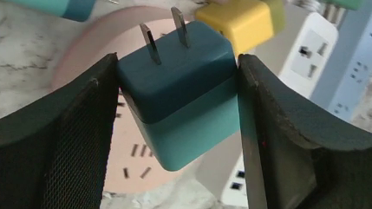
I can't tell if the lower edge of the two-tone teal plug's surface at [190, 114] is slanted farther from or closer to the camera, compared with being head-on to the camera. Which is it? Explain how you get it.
Normal (right, down, forward): (0.45, 0.59, -0.67)
Result: farther

